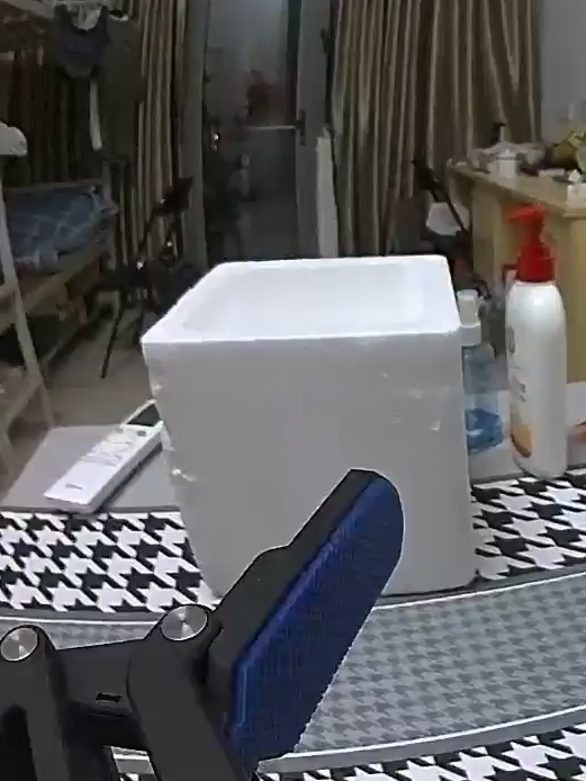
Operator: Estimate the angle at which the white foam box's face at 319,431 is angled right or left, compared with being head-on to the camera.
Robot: Left by 7 degrees
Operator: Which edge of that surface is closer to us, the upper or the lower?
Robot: The upper edge
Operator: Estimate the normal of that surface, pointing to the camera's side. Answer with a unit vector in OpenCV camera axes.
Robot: (-0.15, 0.39, -0.91)
